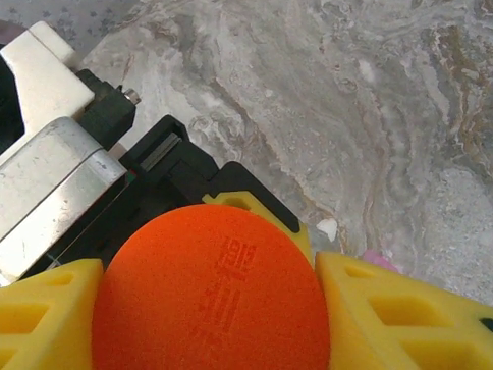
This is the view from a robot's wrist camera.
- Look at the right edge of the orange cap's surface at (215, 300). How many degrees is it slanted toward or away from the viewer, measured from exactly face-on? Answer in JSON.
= {"direction": "none", "degrees": 0}
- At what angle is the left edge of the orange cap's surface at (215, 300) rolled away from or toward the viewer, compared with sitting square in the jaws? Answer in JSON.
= {"direction": "none", "degrees": 0}
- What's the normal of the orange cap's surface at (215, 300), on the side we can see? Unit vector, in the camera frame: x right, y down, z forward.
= [0.08, -0.36, -0.93]
